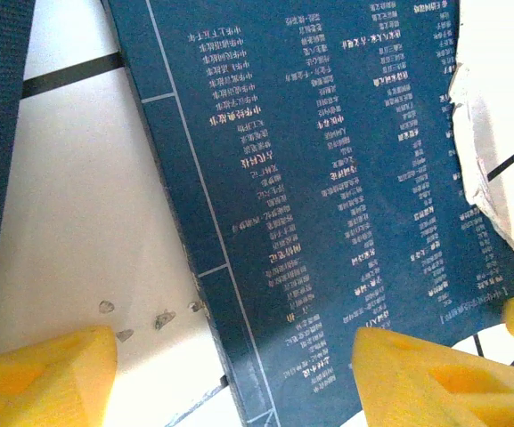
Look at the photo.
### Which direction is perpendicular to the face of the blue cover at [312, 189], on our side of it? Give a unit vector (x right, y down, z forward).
(0.47, 0.02, -0.88)

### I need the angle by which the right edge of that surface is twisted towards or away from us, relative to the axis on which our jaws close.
24 degrees away

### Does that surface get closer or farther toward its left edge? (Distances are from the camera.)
closer

